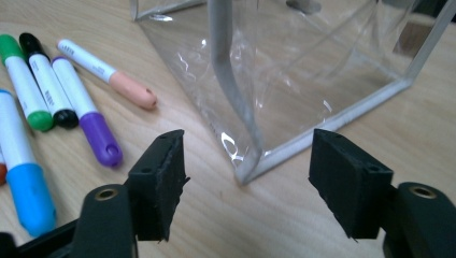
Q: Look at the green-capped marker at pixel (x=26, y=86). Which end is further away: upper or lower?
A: upper
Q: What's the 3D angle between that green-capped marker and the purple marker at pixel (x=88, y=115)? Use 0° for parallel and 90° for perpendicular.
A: 1°
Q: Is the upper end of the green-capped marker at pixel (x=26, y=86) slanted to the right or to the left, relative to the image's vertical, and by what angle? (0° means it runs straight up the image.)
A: 20° left
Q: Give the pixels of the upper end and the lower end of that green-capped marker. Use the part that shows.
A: (x=6, y=34) and (x=42, y=131)
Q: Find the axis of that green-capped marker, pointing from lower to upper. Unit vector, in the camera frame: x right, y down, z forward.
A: [-0.60, -0.66, 0.45]
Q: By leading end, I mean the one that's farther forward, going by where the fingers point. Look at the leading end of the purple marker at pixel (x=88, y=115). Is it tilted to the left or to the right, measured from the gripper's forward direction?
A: left
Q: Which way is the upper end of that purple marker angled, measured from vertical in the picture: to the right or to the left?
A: left
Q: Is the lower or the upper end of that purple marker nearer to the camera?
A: lower
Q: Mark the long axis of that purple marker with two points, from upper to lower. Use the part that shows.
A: (x=58, y=57) and (x=114, y=166)
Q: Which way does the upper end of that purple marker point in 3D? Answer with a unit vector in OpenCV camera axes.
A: [-0.60, -0.65, 0.47]
